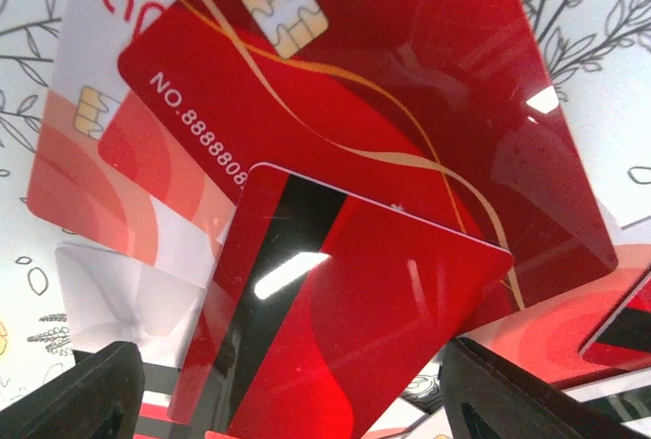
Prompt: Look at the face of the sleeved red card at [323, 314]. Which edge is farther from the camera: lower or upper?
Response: The lower edge

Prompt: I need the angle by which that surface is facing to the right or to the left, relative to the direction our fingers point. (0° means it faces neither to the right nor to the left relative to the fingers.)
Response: 3° to the left

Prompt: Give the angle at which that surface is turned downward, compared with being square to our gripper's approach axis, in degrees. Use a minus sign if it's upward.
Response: 5

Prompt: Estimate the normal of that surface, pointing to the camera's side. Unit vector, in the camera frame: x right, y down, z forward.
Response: (0.00, 0.50, -0.86)

